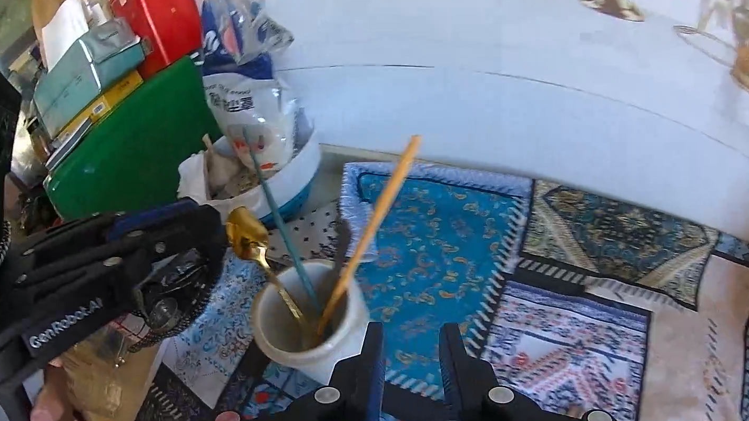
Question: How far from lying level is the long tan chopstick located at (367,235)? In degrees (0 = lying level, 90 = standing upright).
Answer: 49 deg

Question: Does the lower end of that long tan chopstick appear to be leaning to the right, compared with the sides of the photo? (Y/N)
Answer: N

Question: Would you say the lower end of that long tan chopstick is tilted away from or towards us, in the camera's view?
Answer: away from us

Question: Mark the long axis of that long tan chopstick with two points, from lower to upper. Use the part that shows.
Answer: (317,335) and (421,136)

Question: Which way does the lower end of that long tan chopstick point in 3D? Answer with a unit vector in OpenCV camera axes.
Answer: x=-0.42, y=0.81, z=0.42

